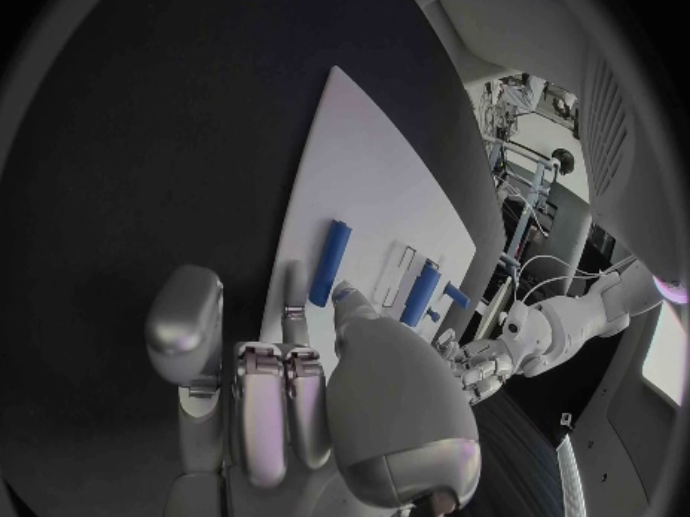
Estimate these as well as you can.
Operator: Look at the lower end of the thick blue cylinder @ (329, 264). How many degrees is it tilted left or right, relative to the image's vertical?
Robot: 19 degrees left
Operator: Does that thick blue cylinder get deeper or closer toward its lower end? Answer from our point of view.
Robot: deeper
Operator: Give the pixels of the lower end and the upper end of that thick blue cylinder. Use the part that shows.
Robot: (315, 304) and (343, 223)
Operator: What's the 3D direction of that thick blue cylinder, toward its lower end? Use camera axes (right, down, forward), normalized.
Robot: [-0.41, 0.90, 0.16]
